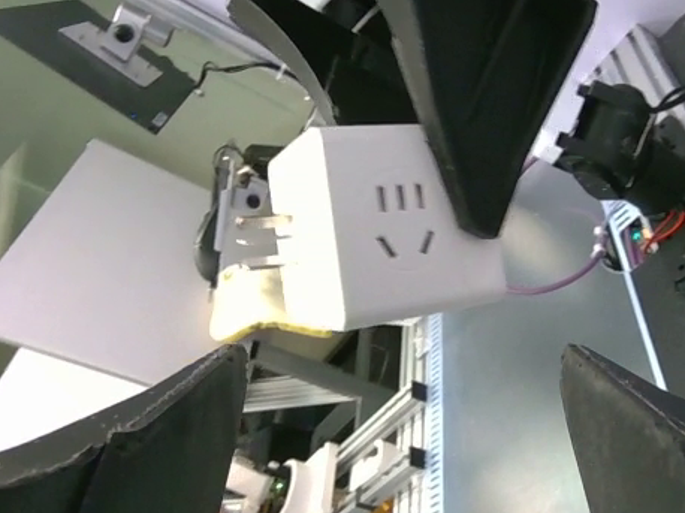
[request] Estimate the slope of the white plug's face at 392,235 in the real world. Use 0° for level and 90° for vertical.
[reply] 88 degrees
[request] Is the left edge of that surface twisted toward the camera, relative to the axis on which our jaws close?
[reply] Yes
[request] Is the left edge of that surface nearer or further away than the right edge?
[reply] Nearer
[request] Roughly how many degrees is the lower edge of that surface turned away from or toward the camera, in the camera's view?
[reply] Toward by 5 degrees
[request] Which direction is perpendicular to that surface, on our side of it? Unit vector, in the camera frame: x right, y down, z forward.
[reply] (0.32, -0.05, -0.95)
